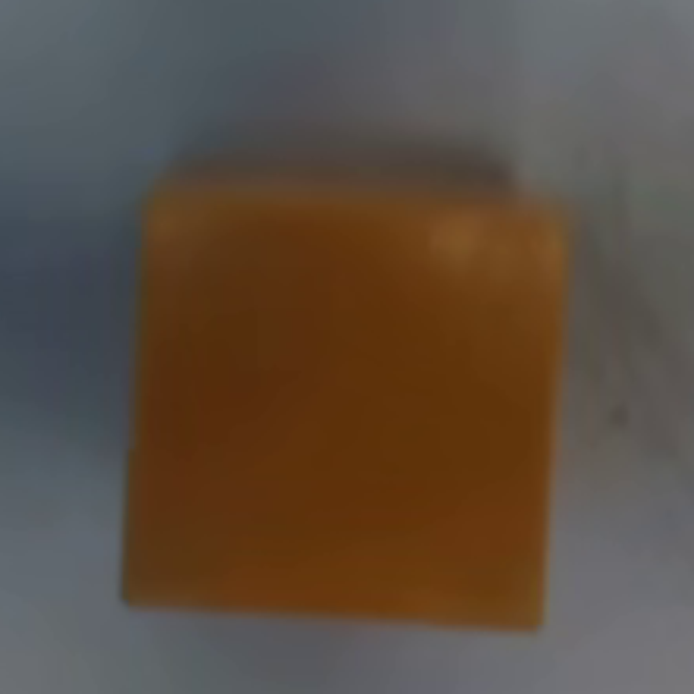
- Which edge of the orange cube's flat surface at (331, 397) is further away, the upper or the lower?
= lower
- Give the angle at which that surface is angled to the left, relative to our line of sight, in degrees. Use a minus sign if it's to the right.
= 2
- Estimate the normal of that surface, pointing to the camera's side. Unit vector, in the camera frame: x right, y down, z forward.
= x=-0.02, y=0.13, z=-0.99
